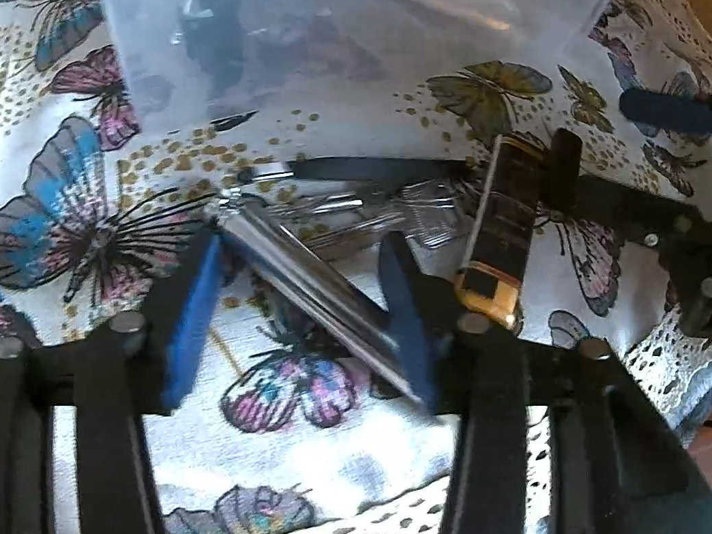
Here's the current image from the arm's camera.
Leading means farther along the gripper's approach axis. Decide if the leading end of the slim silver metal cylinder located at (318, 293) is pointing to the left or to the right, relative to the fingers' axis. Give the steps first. Ends: left (218, 194); right (424, 385)
Axis, right to left (right, down, forward): (-0.74, -0.67, 0.05)
Fingers: (-0.13, -0.54, 0.83)
Result: left
